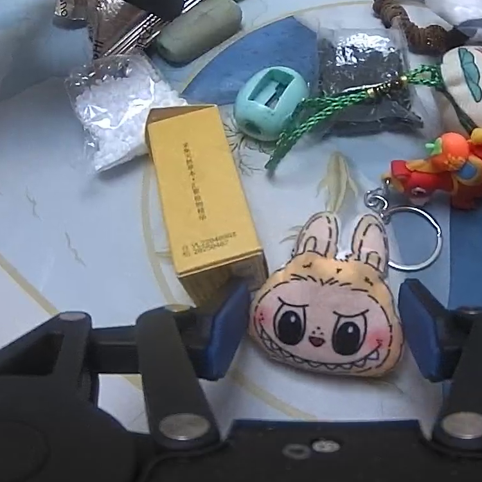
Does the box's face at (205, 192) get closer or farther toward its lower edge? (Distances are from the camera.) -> closer
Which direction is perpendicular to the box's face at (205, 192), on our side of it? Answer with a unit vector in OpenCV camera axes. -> [-0.14, -0.44, -0.89]
